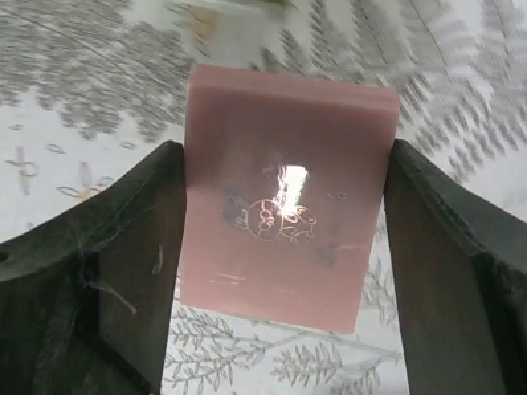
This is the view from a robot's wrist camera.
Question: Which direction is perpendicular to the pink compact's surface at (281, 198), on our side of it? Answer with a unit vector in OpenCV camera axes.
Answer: (-0.19, 0.52, -0.83)

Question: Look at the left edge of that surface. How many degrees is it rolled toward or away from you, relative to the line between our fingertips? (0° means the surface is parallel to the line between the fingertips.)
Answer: away from me by 8°

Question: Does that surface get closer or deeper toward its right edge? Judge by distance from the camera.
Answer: closer

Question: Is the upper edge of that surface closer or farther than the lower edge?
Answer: closer

